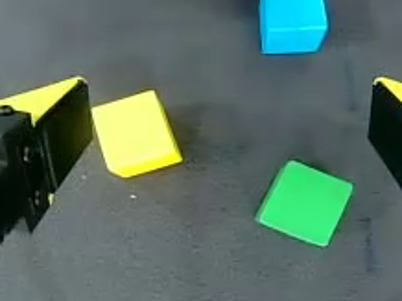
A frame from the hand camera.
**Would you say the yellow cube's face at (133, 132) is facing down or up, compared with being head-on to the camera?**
up

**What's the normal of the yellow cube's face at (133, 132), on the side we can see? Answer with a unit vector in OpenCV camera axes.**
[-0.05, -0.17, -0.98]

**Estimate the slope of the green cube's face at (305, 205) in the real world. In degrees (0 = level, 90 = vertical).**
1°

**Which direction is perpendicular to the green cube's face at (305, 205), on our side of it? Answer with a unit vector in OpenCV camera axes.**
[-0.06, -0.17, -0.98]

